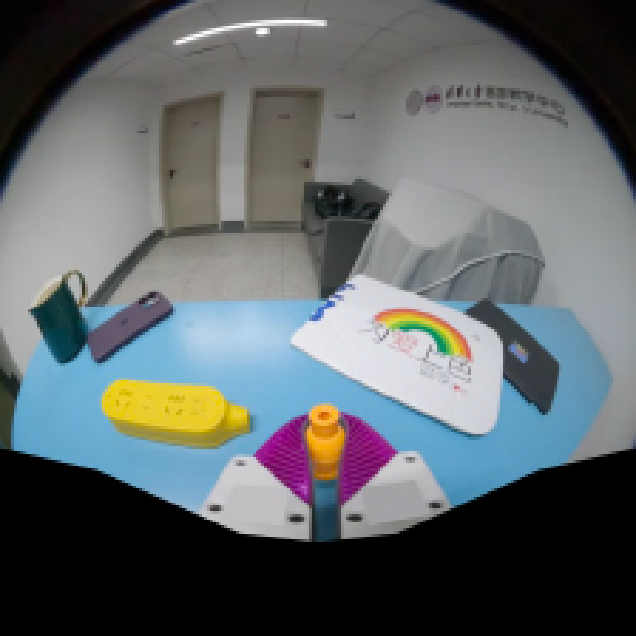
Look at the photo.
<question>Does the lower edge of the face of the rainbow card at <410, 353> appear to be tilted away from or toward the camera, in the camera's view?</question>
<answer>Toward the camera.</answer>
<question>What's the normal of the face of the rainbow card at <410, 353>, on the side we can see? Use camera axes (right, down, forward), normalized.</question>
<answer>(0.02, -0.79, -0.62)</answer>
